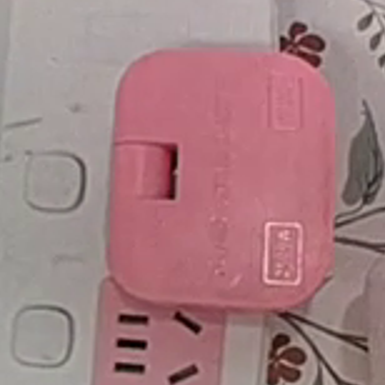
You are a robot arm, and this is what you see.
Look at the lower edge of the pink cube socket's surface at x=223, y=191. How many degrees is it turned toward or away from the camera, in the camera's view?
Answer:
14 degrees toward
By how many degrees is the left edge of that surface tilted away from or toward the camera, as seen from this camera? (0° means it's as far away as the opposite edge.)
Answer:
3 degrees away
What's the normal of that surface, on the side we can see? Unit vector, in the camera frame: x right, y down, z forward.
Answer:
[-0.09, -0.23, -0.97]
